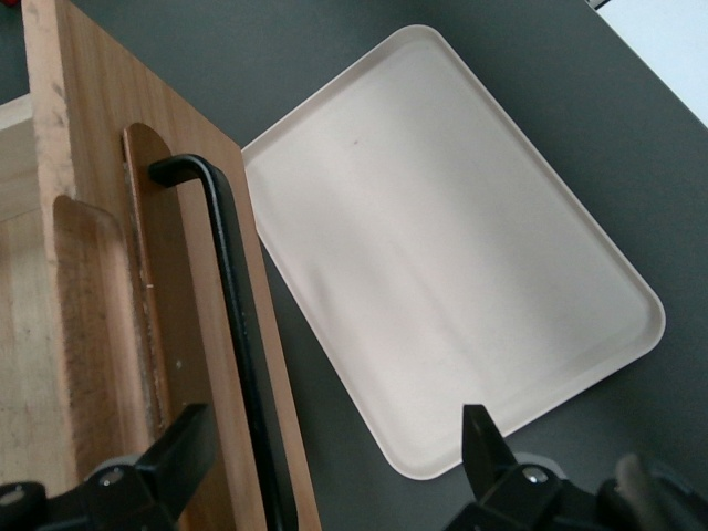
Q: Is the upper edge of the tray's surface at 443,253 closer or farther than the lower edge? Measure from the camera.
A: Farther
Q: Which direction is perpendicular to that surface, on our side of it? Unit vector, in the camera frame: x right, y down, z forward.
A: [-0.27, -0.14, -0.95]
